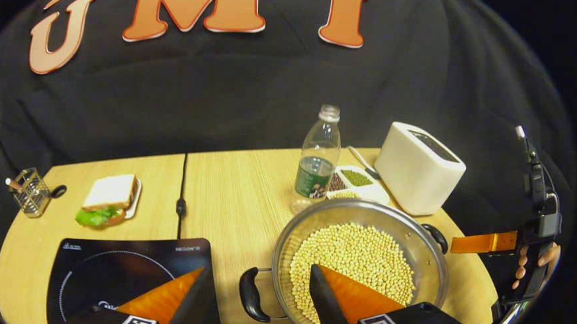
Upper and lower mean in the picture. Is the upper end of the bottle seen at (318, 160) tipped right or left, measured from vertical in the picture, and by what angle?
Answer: right by 15 degrees
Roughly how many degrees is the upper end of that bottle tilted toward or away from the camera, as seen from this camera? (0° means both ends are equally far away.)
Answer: toward by 22 degrees
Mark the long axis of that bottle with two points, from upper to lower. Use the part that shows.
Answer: (331, 105) and (302, 214)
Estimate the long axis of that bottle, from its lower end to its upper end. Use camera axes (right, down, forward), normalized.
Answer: x=0.16, y=-0.91, z=-0.38
